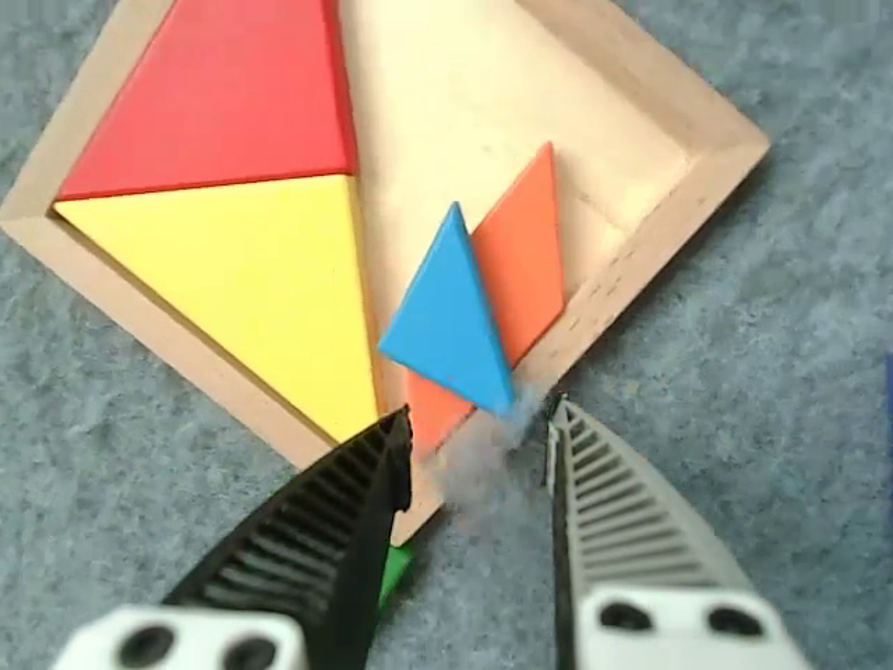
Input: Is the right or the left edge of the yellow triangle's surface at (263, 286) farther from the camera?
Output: the left edge
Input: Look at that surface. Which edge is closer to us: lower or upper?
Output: the upper edge
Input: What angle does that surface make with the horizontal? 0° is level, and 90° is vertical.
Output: 0°
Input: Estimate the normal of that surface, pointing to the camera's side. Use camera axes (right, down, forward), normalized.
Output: [-0.12, 0.21, -0.97]
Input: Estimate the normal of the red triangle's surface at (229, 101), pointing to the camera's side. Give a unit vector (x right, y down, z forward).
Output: [-0.11, 0.19, -0.98]
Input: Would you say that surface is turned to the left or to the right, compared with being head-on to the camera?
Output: to the left
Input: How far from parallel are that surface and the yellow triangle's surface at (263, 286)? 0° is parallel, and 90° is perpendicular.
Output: 1°
